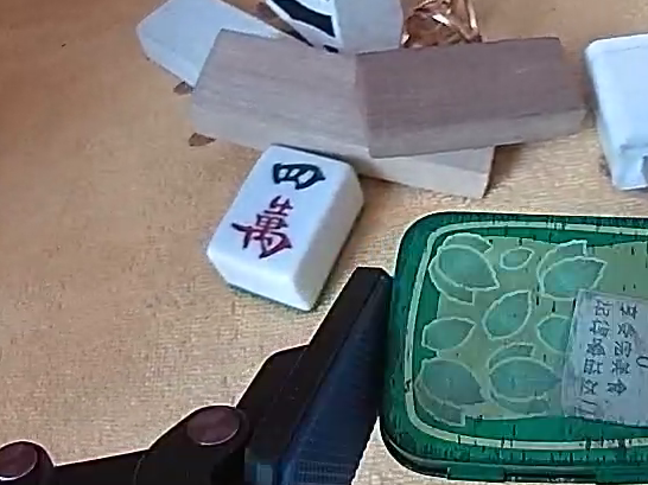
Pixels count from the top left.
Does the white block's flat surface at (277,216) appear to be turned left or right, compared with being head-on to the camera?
left
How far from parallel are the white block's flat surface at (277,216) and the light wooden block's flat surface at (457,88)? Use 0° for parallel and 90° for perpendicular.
17°
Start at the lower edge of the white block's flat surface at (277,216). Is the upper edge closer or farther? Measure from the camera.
farther
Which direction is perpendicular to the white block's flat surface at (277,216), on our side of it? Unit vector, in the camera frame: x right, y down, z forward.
[-0.27, -0.52, -0.81]
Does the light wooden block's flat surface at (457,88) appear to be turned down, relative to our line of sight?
nope
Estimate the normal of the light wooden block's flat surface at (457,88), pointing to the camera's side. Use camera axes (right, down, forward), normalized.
[-0.07, -0.35, -0.94]
